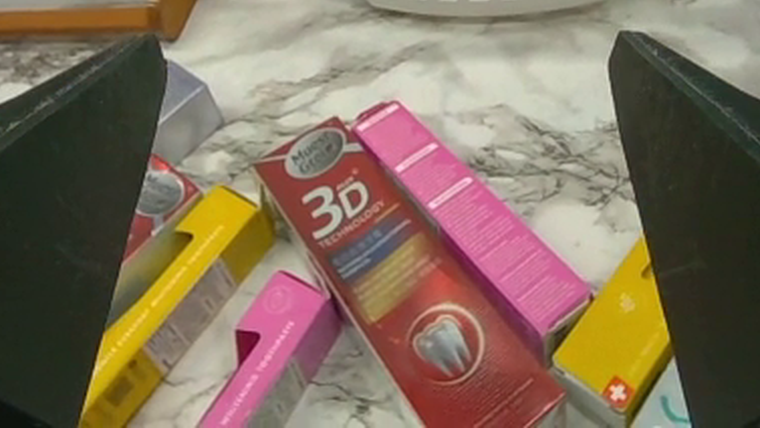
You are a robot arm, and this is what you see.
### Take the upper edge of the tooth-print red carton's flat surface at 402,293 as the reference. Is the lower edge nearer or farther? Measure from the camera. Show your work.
Normal (right, down, forward): x=-0.17, y=-0.56, z=-0.81
Result: nearer

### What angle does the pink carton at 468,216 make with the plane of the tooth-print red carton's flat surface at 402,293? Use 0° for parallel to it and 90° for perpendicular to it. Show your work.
Ends: upper 370,109; lower 577,333
Axis, lower to upper (right, down, forward): x=-0.55, y=-0.65, z=0.53
Other normal: x=-0.17, y=-0.56, z=-0.81
Result: 2 degrees

